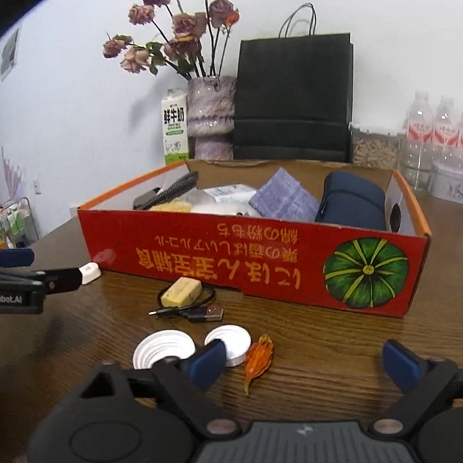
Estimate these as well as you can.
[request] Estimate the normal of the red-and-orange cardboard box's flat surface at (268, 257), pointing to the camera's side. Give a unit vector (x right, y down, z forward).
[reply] [-0.40, 0.44, -0.80]
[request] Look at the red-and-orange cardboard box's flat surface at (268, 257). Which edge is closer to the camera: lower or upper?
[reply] The upper edge
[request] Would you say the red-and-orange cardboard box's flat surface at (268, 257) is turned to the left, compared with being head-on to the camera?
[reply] Yes
